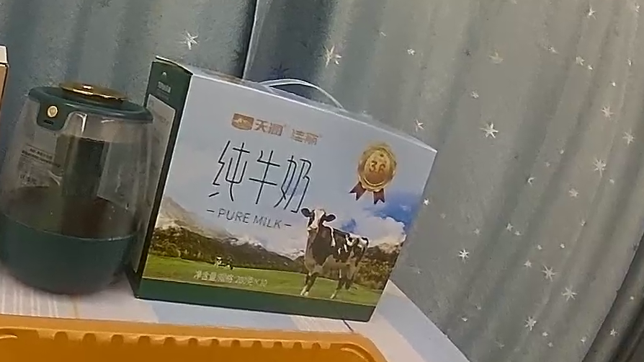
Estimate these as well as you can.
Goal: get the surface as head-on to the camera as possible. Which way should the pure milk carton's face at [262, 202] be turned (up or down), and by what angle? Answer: Turn it 21° up.
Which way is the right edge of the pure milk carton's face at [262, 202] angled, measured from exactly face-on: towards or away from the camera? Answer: Away.
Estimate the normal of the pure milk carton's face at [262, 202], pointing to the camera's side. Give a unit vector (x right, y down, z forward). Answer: [0.49, 0.30, -0.82]
